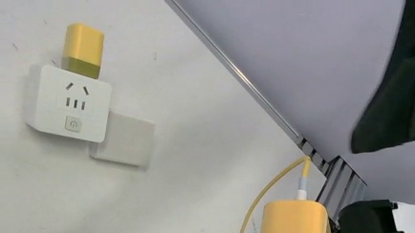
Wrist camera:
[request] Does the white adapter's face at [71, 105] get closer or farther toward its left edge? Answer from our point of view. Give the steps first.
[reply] Normal (right, down, forward): x=0.48, y=0.05, z=-0.88
Result: closer
